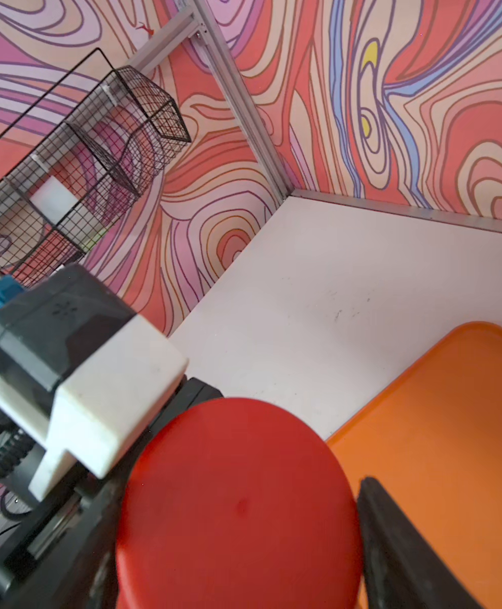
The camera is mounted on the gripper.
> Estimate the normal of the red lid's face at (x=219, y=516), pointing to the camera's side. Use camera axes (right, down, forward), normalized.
(0.12, -0.61, -0.78)
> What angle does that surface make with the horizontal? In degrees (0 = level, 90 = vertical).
36°
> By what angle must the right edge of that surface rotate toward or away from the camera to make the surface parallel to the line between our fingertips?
turn it toward the camera by 6°
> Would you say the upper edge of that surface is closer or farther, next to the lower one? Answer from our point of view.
farther
